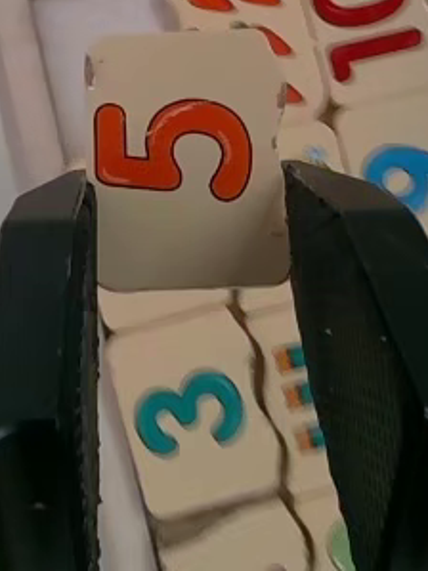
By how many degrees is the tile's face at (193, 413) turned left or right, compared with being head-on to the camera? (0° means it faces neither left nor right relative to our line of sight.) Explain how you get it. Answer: Normal (right, down, forward): (0.11, 0.08, -0.99)
Result: right by 5°
